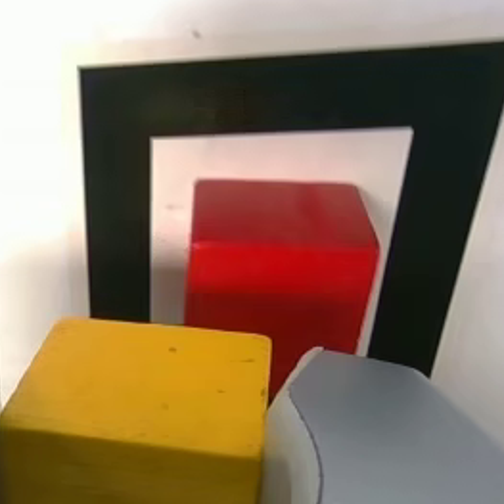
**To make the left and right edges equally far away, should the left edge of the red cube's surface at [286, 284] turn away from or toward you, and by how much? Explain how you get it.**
Normal (right, down, forward): [0.03, 0.35, -0.94]
Result: turn it away from me by 4°

